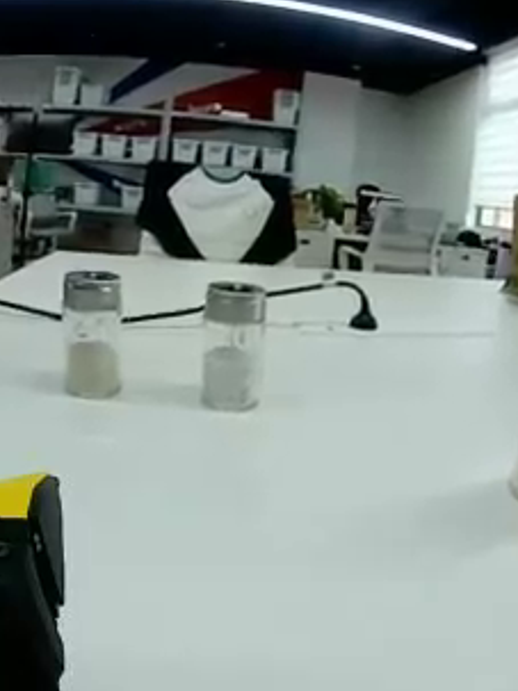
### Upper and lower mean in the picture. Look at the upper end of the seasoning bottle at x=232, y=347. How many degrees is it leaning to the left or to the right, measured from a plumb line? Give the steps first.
Ends: upper x=236, y=284; lower x=230, y=410
Axis, lower to upper (right, down, forward): (0.07, -0.96, -0.27)
Up: (0.08, -0.96, -0.28)
Result: To the left by 1°

